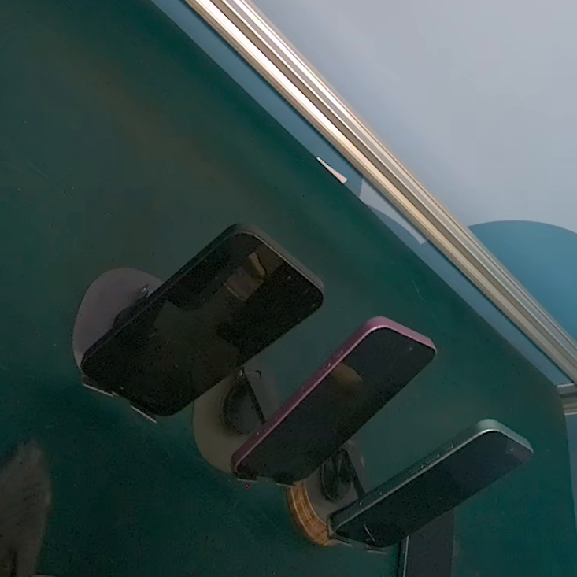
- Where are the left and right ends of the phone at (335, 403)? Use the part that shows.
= (242, 488) and (420, 324)
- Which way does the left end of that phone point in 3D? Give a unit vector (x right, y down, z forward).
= [-0.68, 0.62, 0.39]
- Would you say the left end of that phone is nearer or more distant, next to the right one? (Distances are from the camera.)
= more distant
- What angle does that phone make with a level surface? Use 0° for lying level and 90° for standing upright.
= 62 deg
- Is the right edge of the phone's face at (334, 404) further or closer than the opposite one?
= further
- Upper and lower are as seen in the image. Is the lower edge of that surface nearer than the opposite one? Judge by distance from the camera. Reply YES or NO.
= NO
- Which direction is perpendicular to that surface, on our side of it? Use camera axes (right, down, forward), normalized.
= [0.26, 0.70, -0.66]
